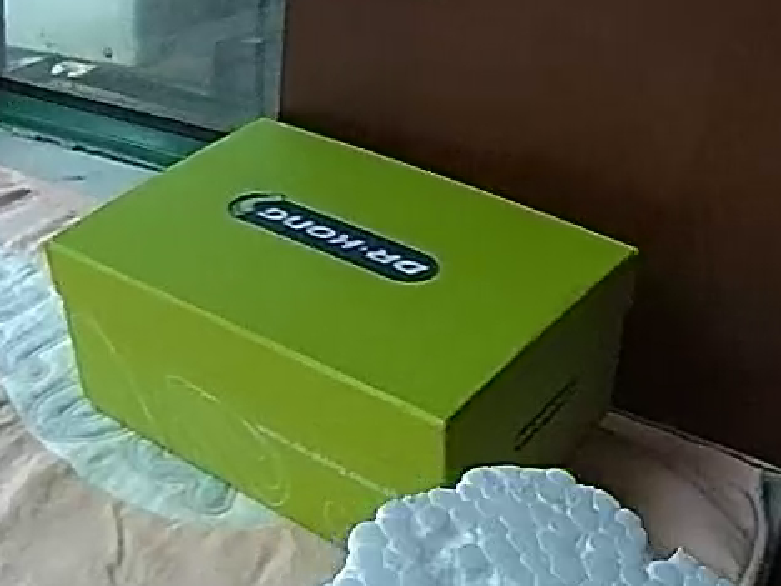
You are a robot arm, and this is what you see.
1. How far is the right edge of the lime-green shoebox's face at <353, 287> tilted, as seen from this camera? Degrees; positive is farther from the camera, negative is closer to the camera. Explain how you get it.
Normal (right, down, forward): x=-0.01, y=-0.83, z=-0.56
Result: -3
